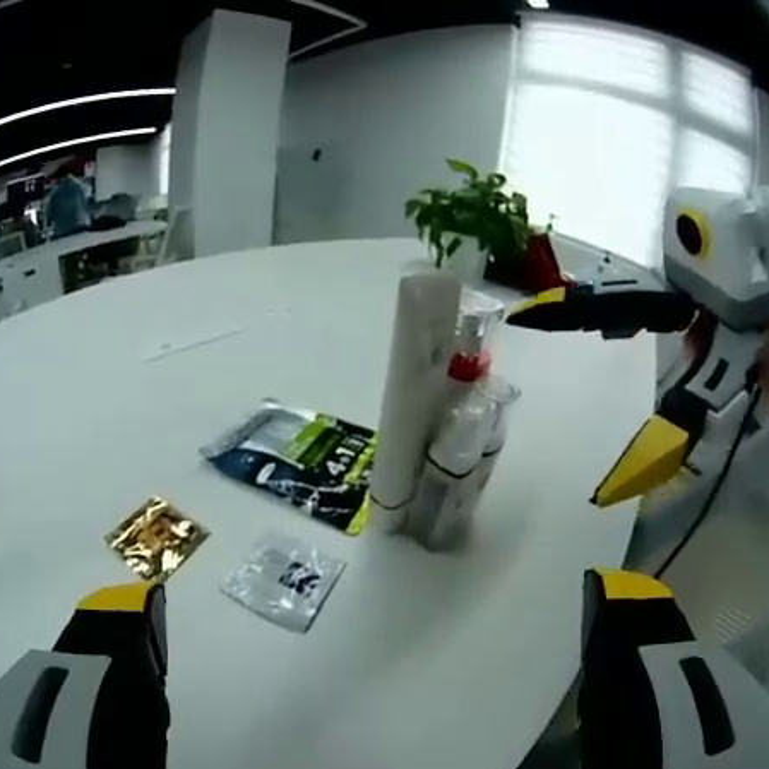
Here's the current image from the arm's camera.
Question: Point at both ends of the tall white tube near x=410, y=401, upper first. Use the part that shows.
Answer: x=437, y=271 and x=380, y=529

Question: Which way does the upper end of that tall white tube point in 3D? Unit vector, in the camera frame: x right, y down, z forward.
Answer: x=0.15, y=-0.88, z=-0.46

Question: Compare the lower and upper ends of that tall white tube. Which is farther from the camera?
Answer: Lower

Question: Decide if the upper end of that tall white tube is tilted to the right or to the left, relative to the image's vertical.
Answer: Right

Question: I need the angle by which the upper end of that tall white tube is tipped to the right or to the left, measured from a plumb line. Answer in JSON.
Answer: {"direction": "right", "degrees": 1}

